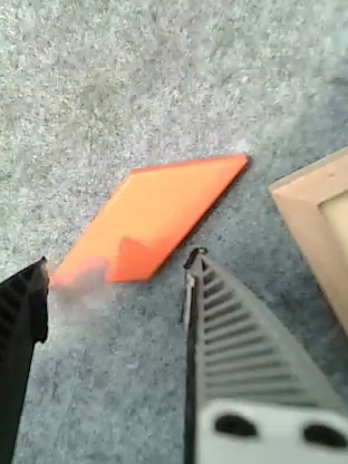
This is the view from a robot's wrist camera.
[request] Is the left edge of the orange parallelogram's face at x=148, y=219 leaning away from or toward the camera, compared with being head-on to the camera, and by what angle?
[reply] 3° away
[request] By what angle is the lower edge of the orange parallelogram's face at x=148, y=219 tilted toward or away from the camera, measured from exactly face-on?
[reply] 15° away
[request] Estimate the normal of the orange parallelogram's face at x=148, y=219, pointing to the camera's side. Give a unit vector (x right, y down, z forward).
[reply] [0.00, 0.29, -0.96]
